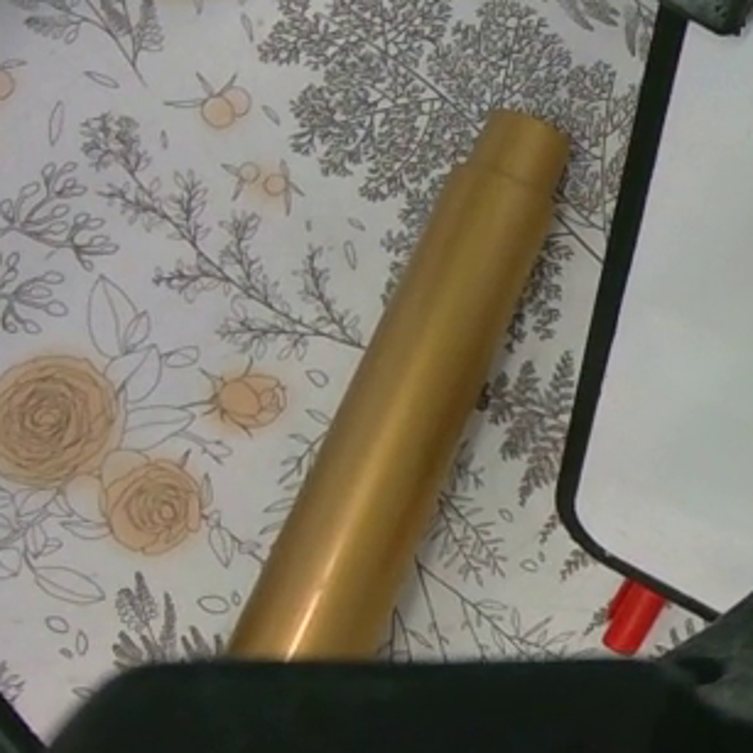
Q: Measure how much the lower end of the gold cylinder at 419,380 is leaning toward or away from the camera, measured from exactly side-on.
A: 3 deg toward
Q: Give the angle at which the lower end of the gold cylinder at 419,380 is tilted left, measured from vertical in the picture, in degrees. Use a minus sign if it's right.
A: 23
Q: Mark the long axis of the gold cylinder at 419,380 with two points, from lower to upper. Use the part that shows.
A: 298,671 and 531,117
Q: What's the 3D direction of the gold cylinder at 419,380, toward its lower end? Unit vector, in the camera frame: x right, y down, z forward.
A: (-0.35, 0.94, -0.04)
